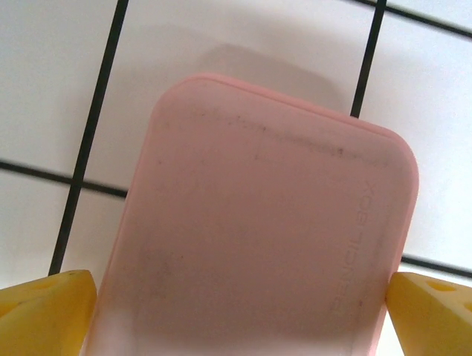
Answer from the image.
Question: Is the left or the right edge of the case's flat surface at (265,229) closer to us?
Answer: Left.

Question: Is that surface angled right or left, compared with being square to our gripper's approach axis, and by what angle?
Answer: 5° right.

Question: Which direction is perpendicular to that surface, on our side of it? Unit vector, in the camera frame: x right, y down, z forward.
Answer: (0.08, 0.04, -1.00)

